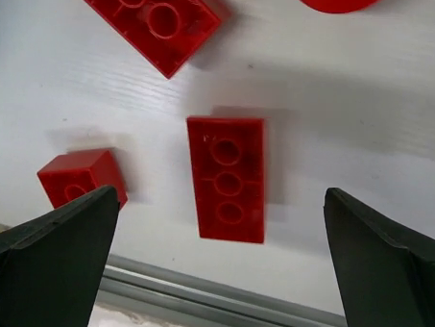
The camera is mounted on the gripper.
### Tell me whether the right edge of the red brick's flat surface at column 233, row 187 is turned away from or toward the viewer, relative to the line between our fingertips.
Toward.

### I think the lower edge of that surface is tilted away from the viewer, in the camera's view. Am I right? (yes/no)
Yes.

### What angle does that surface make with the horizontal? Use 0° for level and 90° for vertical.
5 deg.

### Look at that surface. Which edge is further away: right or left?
The left edge.

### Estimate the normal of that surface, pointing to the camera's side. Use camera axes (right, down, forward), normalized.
x=-0.31, y=0.45, z=-0.84

